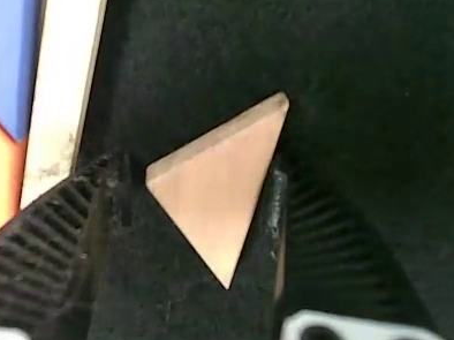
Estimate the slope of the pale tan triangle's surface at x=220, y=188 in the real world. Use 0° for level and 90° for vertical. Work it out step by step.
Normal (right, down, forward): x=0.07, y=0.56, z=-0.83
Up: x=0.07, y=0.55, z=-0.83
Result: 1 deg.
